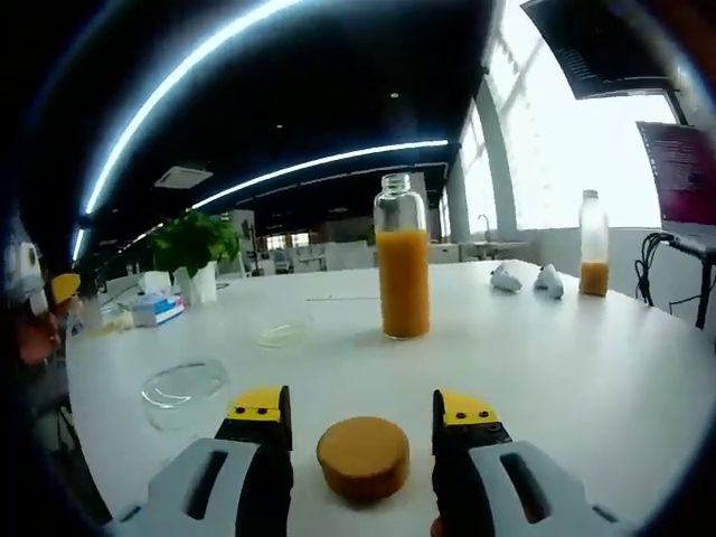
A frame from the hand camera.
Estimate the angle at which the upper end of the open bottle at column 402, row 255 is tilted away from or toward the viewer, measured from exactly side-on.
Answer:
3 deg toward
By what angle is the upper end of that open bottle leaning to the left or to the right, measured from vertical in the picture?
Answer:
5 deg left
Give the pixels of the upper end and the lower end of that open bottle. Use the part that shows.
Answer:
column 394, row 173 and column 408, row 338
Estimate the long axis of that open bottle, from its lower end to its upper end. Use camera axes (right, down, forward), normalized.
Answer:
(-0.10, -0.99, -0.08)
